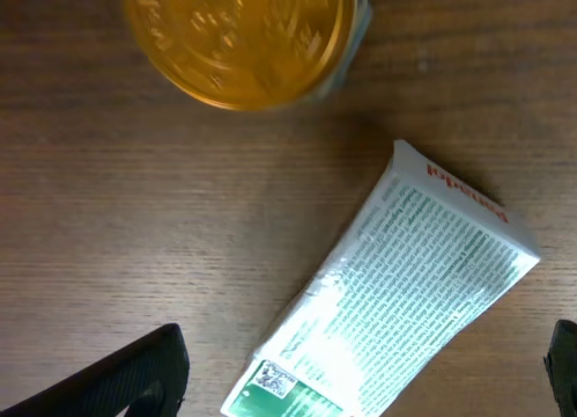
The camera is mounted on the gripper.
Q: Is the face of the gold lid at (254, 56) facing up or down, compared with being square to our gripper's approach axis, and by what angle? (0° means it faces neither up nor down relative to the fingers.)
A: 2° up
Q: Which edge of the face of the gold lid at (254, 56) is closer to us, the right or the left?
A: Right
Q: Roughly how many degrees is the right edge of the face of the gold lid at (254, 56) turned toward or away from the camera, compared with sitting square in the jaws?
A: 1° away
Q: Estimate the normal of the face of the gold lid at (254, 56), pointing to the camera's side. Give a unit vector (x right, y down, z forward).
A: x=-0.19, y=0.41, z=-0.89
